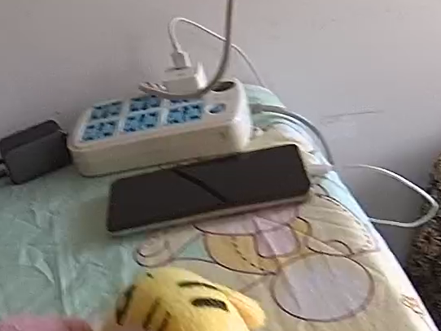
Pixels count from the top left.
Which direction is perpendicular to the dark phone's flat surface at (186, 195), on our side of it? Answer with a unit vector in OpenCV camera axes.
[-0.18, -0.84, -0.51]
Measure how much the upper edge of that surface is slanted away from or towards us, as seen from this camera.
56° away
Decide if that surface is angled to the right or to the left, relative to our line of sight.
left
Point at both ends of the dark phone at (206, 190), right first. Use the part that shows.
(308, 169) and (103, 213)
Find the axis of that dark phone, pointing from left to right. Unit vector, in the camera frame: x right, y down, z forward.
[0.97, -0.23, -0.02]
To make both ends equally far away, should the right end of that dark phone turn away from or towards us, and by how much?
turn it 3° away from us
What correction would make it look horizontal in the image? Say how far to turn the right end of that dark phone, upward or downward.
turn it 12° down
